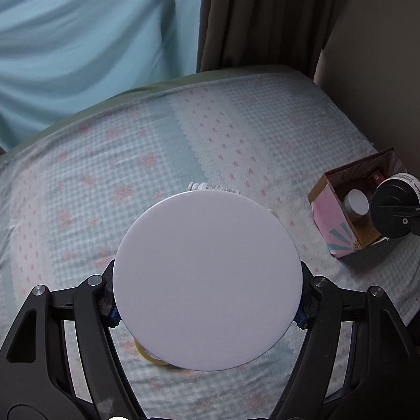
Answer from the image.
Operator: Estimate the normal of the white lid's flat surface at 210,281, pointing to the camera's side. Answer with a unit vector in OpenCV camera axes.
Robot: (0.01, -0.28, -0.96)
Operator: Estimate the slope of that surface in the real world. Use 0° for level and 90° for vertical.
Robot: 7°.
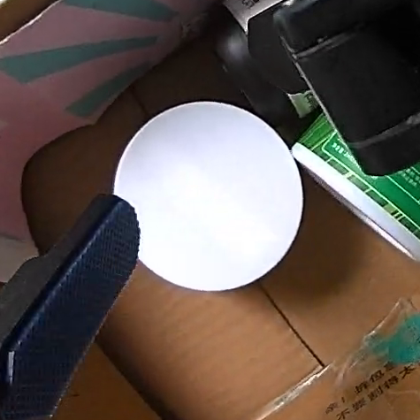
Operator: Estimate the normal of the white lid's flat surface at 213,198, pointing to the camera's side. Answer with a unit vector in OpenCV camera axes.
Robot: (-0.11, -0.02, -0.99)
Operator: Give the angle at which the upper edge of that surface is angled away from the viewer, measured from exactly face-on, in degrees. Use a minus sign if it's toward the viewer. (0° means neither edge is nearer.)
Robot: 2
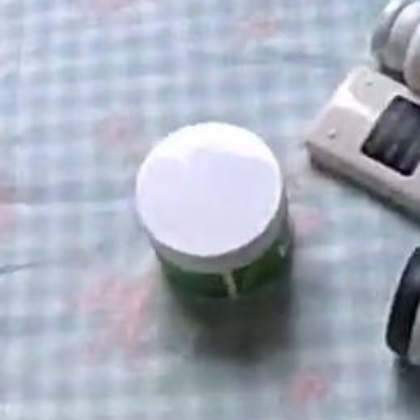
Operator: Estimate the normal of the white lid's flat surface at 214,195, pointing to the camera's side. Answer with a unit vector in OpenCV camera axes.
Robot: (-0.14, -0.43, -0.89)
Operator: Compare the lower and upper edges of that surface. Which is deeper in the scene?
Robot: Upper.
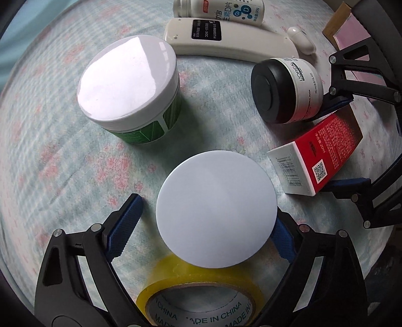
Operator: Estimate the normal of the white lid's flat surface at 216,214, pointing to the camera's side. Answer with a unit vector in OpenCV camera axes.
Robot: (0.03, -0.09, -1.00)
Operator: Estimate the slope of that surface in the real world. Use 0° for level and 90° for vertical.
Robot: 2°.
